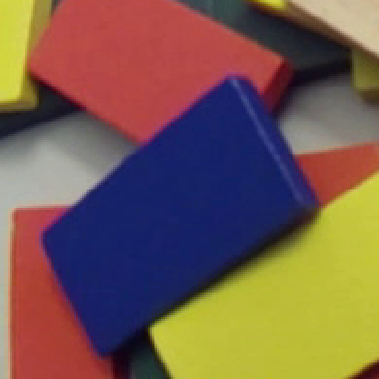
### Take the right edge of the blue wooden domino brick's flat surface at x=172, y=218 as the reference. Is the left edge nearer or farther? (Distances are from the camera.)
farther

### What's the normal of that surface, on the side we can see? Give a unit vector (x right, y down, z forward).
[-0.51, 0.05, -0.86]

